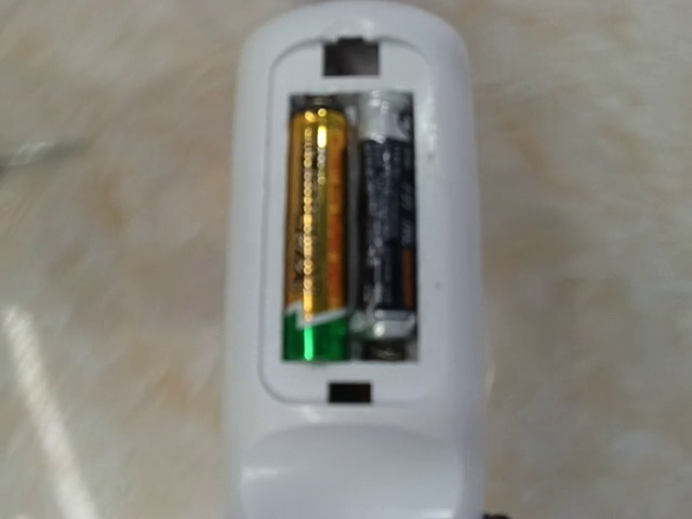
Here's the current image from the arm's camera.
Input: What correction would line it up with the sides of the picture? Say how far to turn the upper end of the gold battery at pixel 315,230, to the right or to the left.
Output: turn it 1° to the right
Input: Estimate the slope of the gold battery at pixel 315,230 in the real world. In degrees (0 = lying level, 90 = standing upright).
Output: 10°
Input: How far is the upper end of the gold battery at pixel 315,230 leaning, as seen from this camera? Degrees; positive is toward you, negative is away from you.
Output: -16
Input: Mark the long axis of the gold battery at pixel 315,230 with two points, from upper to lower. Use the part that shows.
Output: 312,100 and 318,360
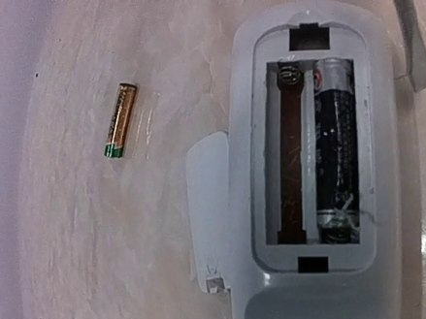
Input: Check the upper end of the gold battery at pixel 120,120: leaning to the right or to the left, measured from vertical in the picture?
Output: to the right
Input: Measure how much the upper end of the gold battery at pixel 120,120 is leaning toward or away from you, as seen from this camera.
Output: 1° toward me
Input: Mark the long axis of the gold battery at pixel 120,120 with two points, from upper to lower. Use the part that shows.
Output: 129,84 and 113,157
